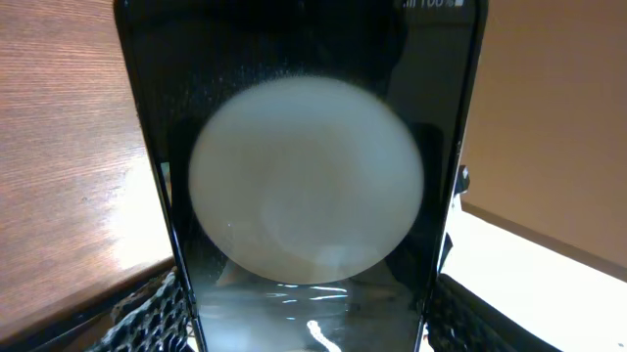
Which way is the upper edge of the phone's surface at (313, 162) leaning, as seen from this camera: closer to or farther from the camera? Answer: closer to the camera
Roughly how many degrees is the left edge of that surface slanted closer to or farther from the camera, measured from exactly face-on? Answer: 2° closer to the camera
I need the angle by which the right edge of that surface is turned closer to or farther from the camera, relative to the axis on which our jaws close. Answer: 2° farther from the camera
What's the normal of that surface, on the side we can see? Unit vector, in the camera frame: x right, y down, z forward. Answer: (0.03, 0.39, -0.92)
